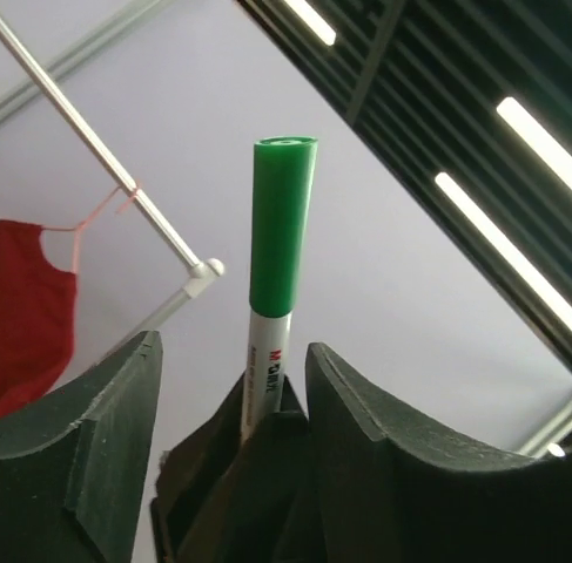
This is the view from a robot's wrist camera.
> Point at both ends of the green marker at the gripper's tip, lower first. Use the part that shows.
(257, 442) and (288, 135)
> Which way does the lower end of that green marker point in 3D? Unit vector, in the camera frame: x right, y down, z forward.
x=-0.09, y=0.80, z=0.59
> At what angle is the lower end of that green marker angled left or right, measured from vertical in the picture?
Left by 6°.
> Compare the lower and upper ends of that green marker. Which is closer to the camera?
Upper.
